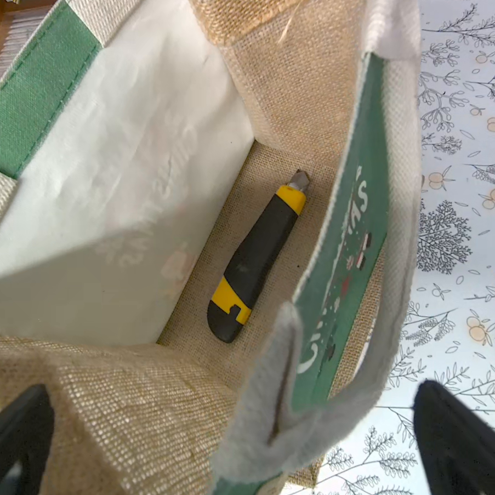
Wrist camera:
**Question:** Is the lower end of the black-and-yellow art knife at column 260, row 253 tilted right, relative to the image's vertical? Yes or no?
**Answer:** No.

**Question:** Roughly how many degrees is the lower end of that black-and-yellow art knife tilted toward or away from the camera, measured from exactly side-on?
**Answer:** Toward by 5°.

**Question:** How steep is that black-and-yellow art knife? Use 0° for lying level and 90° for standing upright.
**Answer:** 1°.

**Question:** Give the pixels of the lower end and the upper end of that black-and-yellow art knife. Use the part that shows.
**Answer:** column 216, row 337 and column 303, row 171

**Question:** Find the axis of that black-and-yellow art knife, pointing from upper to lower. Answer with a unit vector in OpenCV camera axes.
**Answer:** [-0.50, 0.86, -0.07]

